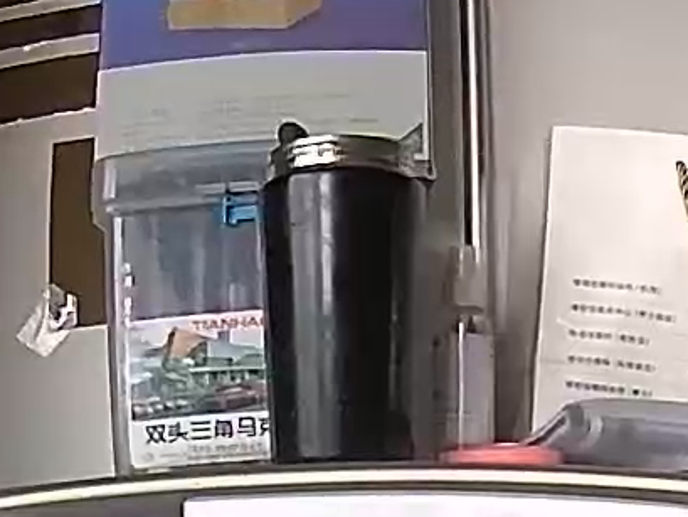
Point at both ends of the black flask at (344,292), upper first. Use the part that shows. (335,123) and (354,465)
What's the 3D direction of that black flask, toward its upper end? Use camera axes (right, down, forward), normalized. x=-0.06, y=-0.98, z=0.17
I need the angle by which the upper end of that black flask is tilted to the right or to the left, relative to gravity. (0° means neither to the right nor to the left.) to the left by 2°
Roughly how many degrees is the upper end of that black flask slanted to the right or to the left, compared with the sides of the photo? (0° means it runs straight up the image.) to the left by 3°
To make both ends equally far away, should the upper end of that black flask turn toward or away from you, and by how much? turn it toward me by 8°
